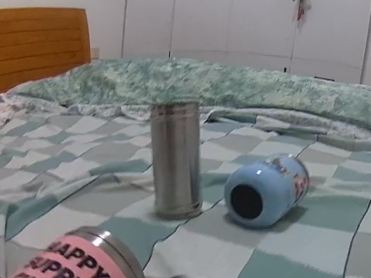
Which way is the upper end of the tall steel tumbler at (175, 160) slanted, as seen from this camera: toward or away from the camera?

Toward the camera

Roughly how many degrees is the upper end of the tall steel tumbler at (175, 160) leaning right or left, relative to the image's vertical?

2 degrees left

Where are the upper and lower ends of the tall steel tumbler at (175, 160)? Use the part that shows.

(173, 102) and (178, 219)

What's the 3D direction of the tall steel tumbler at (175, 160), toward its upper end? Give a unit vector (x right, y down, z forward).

(-0.04, -0.99, -0.10)

